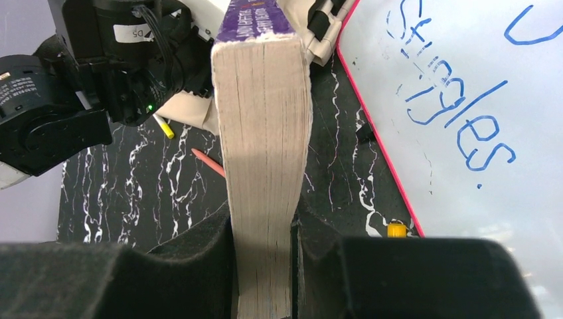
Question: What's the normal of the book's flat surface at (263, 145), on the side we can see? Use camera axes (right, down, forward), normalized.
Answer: [0.09, 0.51, -0.86]

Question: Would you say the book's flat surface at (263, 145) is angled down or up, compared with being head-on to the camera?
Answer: down

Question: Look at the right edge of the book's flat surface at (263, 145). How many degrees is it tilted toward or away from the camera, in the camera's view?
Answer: 2° away

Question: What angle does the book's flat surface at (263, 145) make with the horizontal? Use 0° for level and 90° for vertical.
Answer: 47°

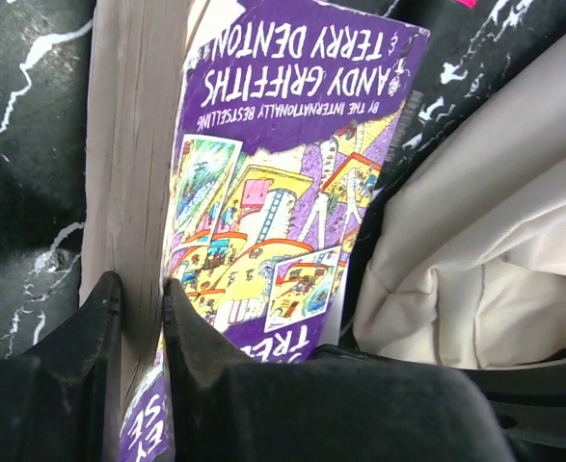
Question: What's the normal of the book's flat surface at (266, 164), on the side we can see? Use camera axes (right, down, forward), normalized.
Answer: [0.68, 0.38, -0.62]

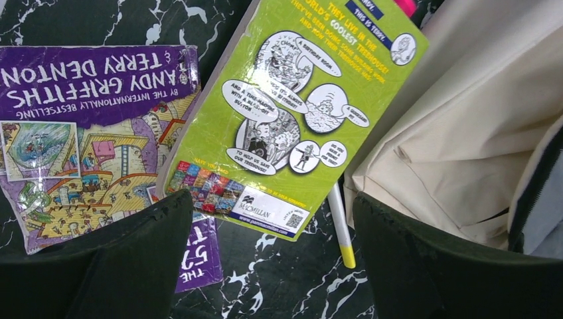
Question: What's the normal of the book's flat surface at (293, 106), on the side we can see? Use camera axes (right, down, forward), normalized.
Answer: [0.39, 0.36, -0.85]

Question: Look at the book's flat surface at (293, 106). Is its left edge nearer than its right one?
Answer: yes

